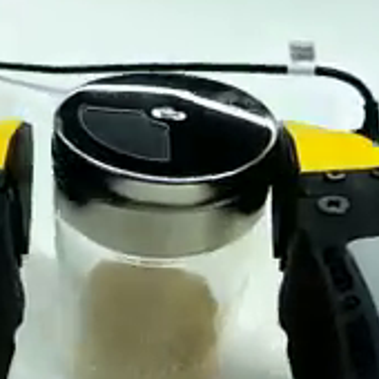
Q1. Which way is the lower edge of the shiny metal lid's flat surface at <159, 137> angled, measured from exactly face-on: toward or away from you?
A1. Toward.

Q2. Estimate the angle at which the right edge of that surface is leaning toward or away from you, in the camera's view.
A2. Away by 5°.

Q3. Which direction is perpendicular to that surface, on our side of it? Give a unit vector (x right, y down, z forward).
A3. (0.07, -0.75, -0.65)

